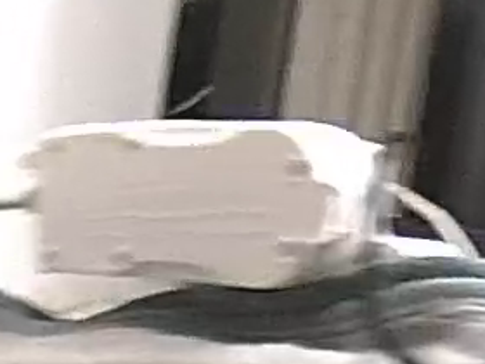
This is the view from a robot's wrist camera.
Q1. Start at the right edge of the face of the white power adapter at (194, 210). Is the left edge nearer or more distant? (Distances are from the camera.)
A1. More distant

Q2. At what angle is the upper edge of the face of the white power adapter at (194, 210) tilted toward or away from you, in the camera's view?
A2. Toward me by 5 degrees

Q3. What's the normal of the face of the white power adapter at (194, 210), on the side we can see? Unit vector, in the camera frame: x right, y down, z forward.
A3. (-0.61, 0.04, -0.79)

